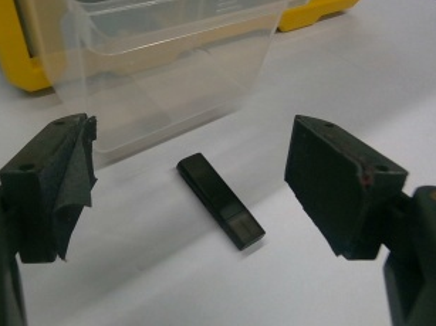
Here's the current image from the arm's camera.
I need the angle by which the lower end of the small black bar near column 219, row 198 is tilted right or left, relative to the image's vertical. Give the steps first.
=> Ends: lower column 253, row 243; upper column 186, row 157
Result: right by 38 degrees
